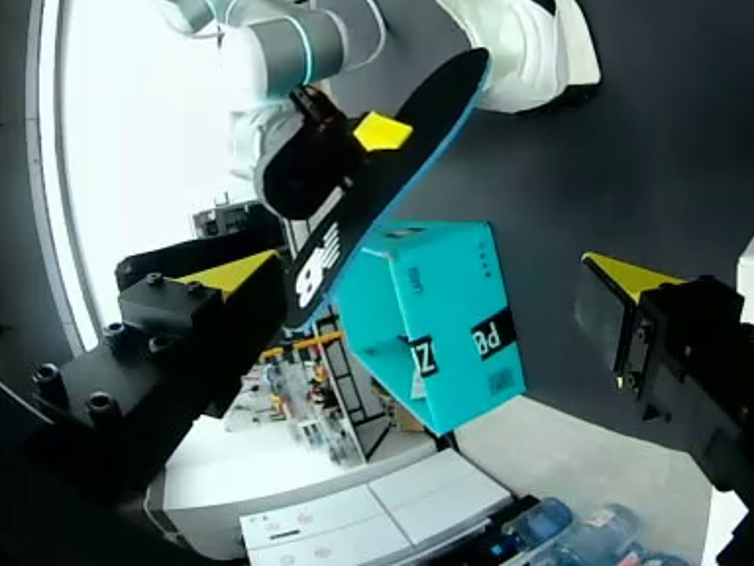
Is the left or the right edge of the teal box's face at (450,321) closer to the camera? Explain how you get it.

Normal (right, down, forward): x=0.36, y=0.13, z=-0.92
Result: left

